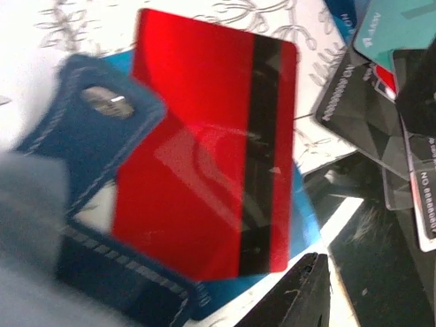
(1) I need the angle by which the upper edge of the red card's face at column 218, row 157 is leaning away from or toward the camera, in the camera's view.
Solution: 5 degrees away
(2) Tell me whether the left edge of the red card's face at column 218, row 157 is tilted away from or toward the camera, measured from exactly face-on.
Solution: toward
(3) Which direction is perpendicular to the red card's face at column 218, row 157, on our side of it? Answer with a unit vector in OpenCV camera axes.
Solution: [0.19, -0.08, -0.98]
